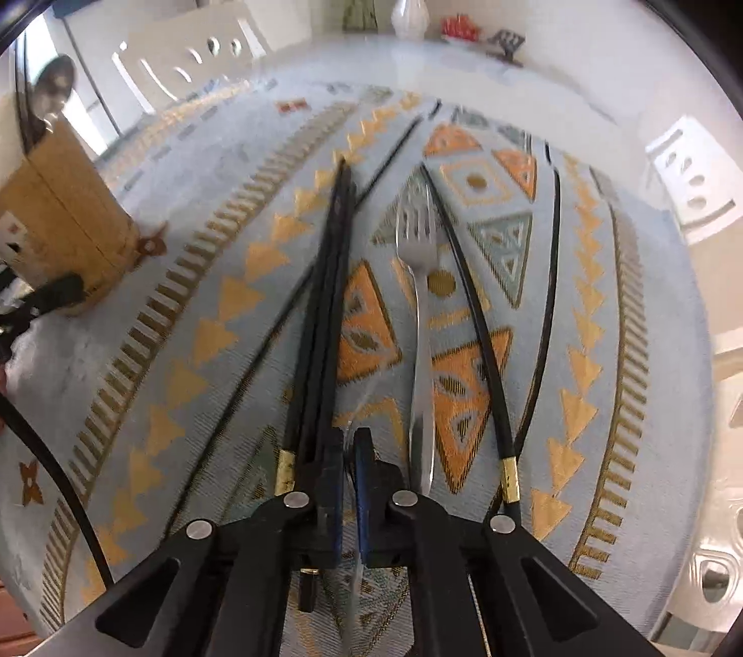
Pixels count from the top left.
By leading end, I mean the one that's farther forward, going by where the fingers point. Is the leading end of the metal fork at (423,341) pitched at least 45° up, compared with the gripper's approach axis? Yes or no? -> yes
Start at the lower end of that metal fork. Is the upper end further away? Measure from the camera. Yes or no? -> yes
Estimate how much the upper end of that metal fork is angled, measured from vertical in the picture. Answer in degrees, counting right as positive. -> -1
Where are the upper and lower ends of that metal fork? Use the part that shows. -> (412,188) and (420,494)
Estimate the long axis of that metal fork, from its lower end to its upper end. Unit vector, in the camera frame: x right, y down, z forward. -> (0.04, -0.90, 0.43)
